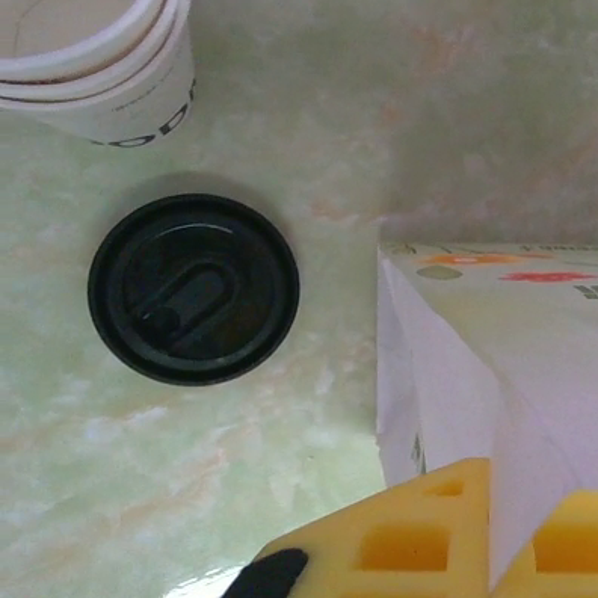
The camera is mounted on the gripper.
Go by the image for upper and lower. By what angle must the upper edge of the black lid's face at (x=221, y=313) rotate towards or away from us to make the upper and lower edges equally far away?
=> turn it away from us by 4°
